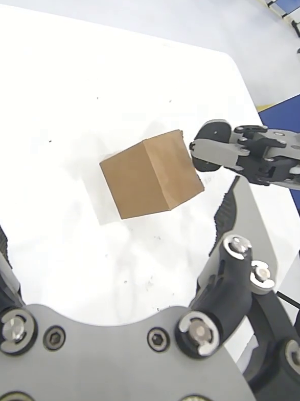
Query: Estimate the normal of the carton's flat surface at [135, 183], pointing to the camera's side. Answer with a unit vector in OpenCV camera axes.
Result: (-0.57, 0.35, -0.74)
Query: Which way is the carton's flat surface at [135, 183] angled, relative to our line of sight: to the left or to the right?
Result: Left.
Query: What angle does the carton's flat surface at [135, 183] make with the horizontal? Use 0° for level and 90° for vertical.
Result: 87°.
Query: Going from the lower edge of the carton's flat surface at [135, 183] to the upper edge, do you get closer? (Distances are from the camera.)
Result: Yes.
